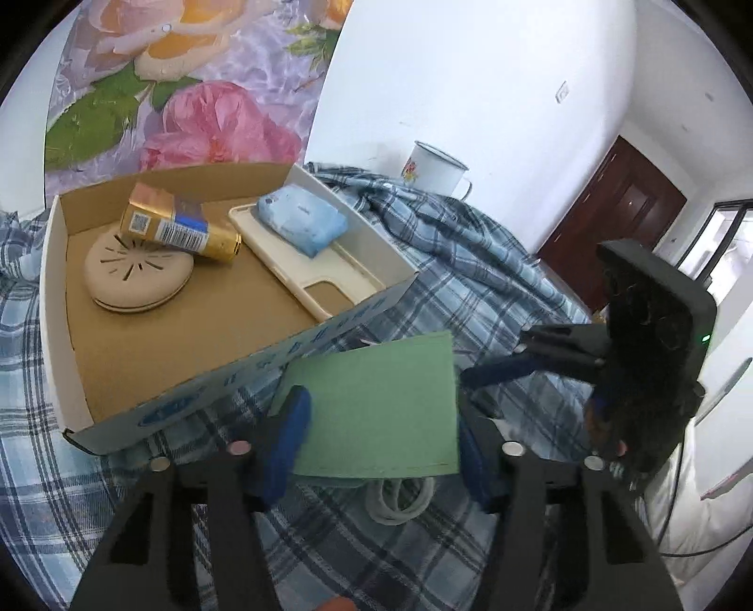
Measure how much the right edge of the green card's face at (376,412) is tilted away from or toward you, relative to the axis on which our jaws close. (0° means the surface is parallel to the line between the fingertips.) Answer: 24 degrees toward me
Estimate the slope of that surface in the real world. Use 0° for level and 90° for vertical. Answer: 46 degrees
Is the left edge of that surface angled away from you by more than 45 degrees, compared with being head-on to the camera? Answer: no
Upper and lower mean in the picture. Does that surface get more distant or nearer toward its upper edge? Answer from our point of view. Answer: more distant
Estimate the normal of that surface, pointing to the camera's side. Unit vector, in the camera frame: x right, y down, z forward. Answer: x=-0.39, y=-0.71, z=-0.58
